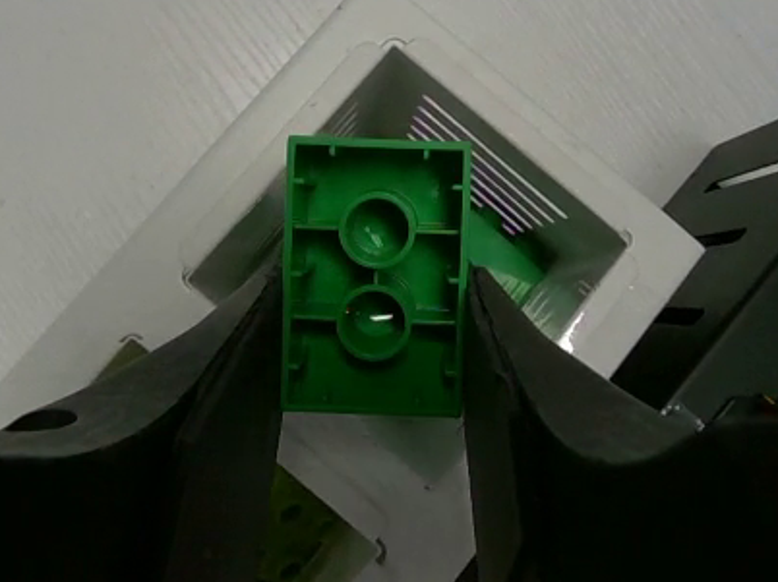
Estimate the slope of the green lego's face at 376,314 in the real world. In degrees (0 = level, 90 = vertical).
3°
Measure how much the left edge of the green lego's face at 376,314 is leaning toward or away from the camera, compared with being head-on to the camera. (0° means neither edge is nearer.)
1° away
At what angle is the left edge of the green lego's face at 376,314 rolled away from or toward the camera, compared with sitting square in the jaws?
1° toward
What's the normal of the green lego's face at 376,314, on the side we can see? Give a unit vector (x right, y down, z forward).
(0.00, 0.00, -1.00)
